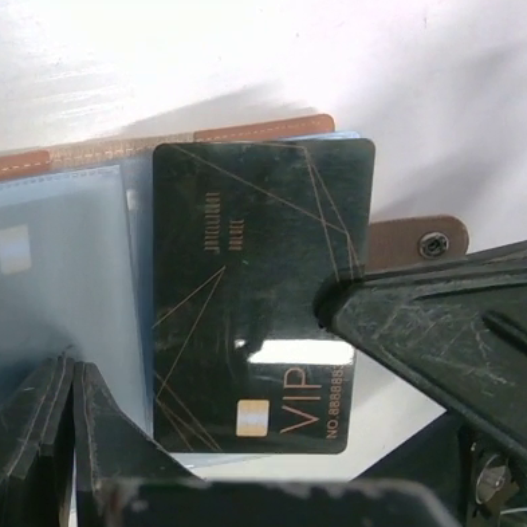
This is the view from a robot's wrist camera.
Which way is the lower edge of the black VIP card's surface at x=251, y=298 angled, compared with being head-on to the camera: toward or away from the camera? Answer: Away from the camera.
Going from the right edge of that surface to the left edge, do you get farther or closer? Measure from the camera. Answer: Closer.
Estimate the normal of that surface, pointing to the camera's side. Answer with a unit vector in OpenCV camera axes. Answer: [0.16, 0.18, -0.97]
